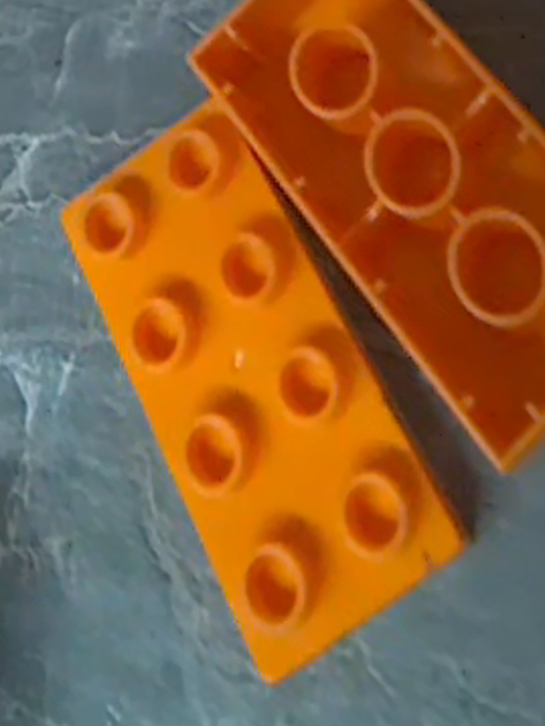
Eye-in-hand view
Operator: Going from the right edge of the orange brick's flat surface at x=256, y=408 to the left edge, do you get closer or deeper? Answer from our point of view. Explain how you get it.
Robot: Normal (right, down, forward): [-0.30, -0.05, -0.95]
Result: Deeper.
